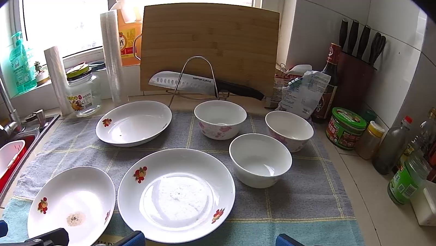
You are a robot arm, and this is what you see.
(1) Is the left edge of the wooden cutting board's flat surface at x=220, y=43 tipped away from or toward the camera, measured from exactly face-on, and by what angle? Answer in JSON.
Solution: {"direction": "toward", "degrees": 3}
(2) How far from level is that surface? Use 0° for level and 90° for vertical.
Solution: 71°.
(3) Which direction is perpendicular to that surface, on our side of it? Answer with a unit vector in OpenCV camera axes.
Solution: x=0.03, y=0.24, z=-0.97
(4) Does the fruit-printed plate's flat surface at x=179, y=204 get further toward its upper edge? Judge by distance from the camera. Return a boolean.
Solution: True
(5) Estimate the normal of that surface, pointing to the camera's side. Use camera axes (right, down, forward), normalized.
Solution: x=0.05, y=-0.83, z=-0.55
